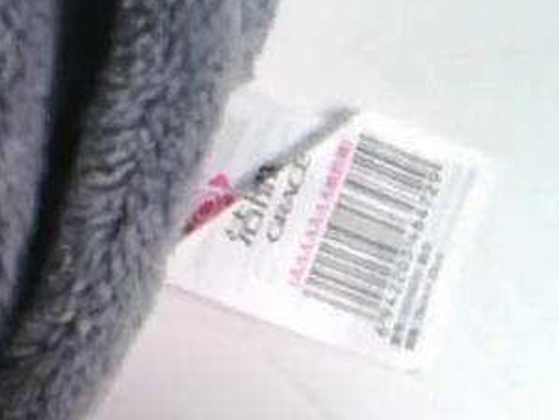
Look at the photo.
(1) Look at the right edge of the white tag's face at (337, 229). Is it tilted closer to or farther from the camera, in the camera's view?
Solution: farther
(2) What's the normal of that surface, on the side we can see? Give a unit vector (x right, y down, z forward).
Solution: (0.27, 0.02, -0.96)
